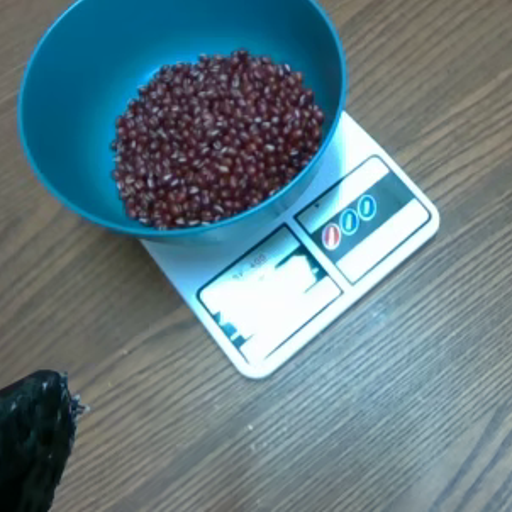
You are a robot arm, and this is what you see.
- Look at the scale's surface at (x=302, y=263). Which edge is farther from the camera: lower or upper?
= the upper edge
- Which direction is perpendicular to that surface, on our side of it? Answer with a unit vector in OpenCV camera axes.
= x=-0.10, y=-0.23, z=-0.97
